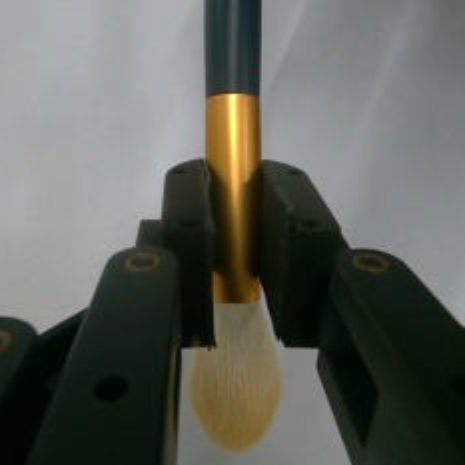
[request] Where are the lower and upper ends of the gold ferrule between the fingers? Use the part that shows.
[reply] (237,302) and (233,94)
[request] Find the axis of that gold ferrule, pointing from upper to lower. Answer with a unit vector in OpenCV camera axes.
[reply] (0.02, 1.00, 0.02)
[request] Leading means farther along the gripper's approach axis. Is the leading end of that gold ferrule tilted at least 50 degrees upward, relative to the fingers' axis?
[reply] Yes
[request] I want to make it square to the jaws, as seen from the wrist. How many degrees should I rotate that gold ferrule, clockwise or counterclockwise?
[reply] Turn it clockwise by 1 degree
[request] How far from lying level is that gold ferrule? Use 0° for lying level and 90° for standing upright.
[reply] 3 degrees
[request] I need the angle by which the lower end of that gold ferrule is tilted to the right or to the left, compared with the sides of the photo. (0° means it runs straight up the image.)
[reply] To the right by 1 degree
